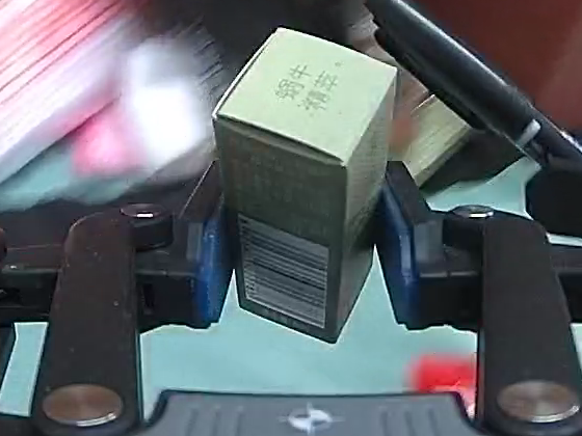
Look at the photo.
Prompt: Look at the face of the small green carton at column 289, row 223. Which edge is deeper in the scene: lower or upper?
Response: The lower edge.

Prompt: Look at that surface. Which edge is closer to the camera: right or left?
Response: The right edge.

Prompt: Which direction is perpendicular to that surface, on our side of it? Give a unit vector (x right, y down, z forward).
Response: (-0.40, 0.74, -0.55)

